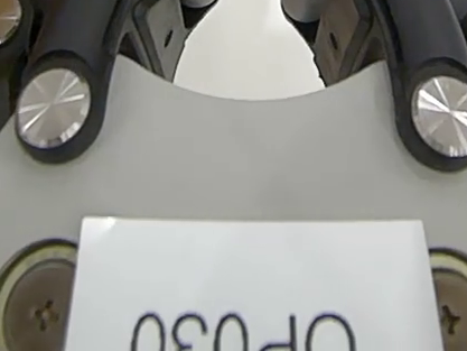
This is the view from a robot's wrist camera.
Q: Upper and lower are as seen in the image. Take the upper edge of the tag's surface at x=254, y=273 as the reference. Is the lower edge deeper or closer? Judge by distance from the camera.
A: Closer
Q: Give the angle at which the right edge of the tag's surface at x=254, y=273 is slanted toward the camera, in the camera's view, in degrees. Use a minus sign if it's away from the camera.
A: 0
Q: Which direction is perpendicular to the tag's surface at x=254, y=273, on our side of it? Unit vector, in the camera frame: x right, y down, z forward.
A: (-0.03, -0.31, -0.95)
